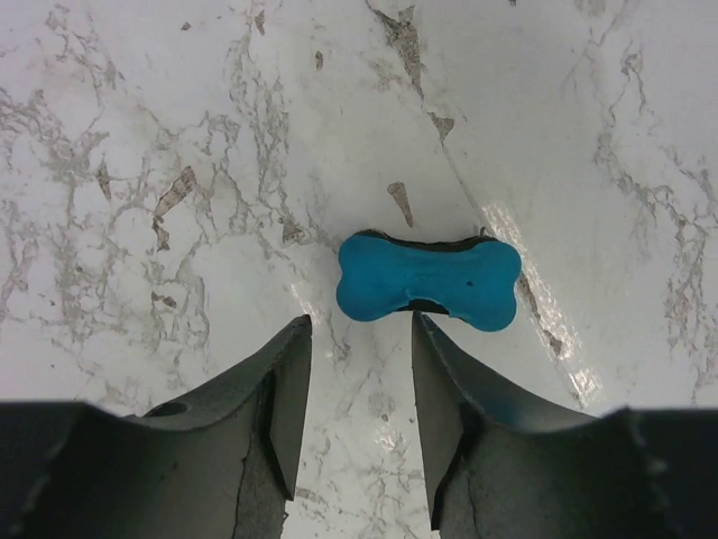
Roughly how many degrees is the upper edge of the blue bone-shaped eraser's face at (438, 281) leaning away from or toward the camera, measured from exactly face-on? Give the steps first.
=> Normal (right, down, forward): x=-0.01, y=0.11, z=-0.99
Result: 8° toward
